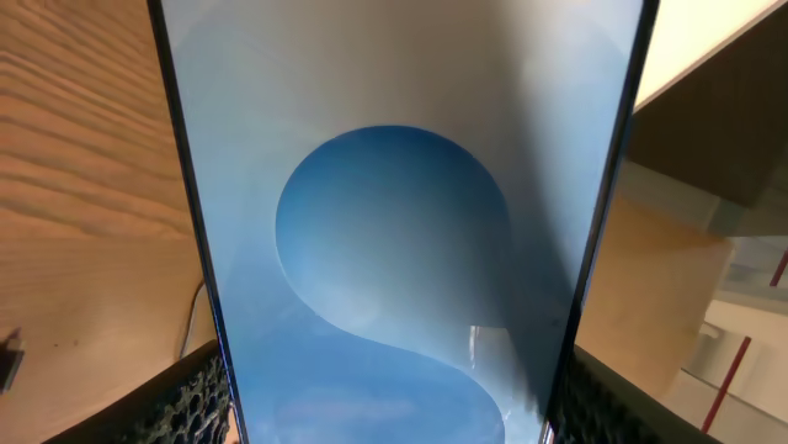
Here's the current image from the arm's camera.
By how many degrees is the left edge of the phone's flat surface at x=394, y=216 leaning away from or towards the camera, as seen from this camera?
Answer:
2 deg away from the camera
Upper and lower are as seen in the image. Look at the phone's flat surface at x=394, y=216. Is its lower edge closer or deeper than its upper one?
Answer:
deeper
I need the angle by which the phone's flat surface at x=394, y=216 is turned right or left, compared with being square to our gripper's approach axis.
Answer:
2 deg left
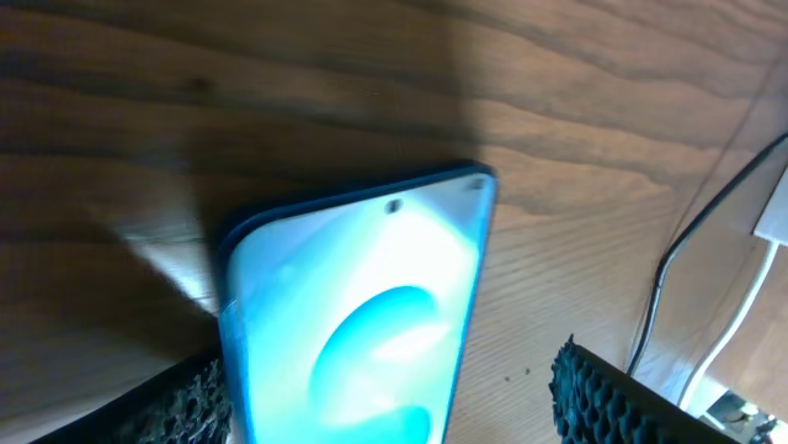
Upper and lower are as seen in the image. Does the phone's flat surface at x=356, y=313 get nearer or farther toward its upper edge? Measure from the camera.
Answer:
nearer
